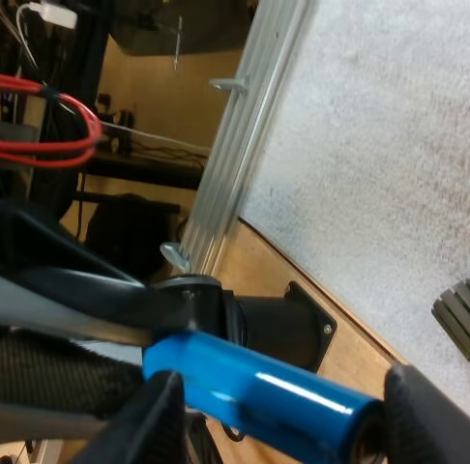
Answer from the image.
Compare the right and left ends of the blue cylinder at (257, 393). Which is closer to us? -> The right end.
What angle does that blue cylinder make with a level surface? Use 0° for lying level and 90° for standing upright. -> 9 degrees.
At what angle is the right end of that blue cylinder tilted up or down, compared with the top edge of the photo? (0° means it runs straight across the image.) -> Down by 26 degrees.
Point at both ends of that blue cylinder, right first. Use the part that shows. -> (370, 449) and (150, 340)
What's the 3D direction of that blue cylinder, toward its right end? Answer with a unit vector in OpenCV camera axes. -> [0.65, 0.14, -0.74]
